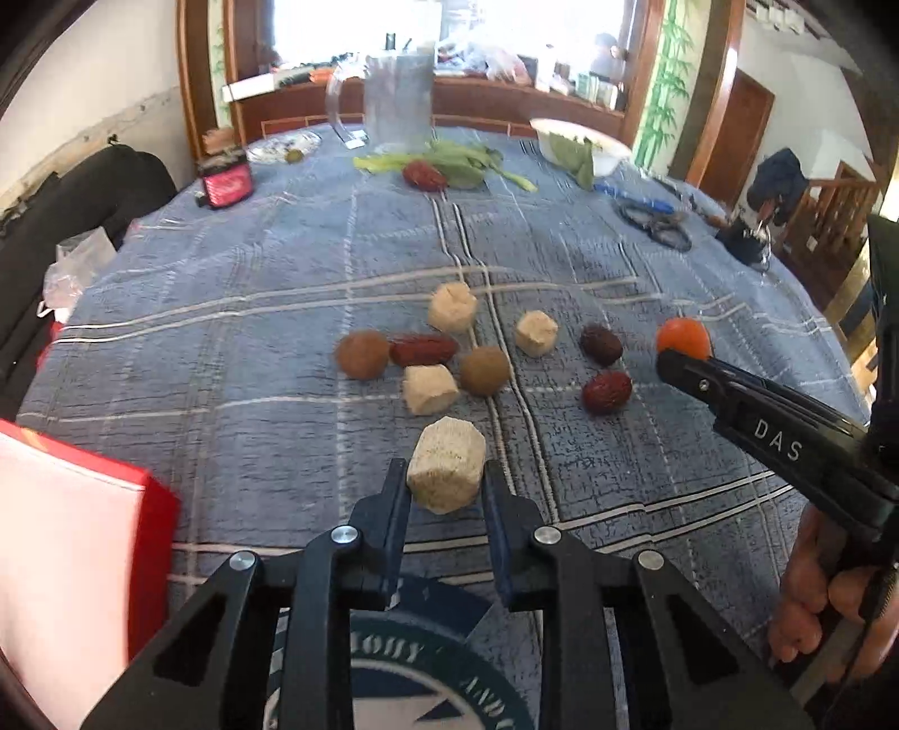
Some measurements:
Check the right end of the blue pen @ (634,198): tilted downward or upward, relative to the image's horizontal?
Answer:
down
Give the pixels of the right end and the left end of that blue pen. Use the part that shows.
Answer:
(674,212) and (593,186)
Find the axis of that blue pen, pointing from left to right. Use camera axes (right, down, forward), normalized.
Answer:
(1.00, 0.06, 0.07)
